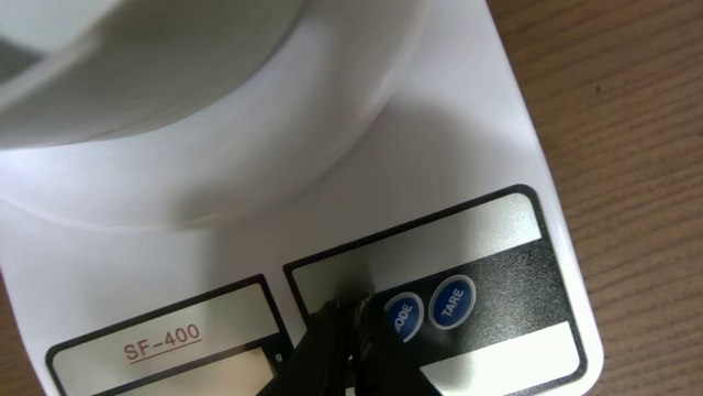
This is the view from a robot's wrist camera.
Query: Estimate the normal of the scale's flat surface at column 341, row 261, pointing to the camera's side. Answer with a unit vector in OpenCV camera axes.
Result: [-0.05, 0.08, -1.00]
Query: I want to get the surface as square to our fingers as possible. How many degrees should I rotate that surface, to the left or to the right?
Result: Turn it 2 deg right
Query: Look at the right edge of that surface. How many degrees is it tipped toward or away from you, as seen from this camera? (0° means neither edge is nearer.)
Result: 4 deg toward
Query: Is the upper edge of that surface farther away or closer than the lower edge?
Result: Closer
